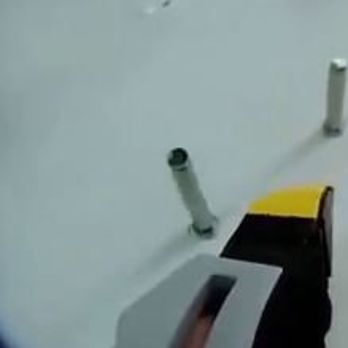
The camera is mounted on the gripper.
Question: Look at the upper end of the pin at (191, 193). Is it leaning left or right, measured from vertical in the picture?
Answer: Left

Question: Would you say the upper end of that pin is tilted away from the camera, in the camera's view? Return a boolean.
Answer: False

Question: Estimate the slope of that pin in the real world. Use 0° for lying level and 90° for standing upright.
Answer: 89 deg

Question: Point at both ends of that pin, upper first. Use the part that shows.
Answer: (175, 149) and (210, 236)

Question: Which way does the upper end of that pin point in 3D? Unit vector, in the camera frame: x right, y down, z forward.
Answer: (-0.23, -0.65, -0.72)

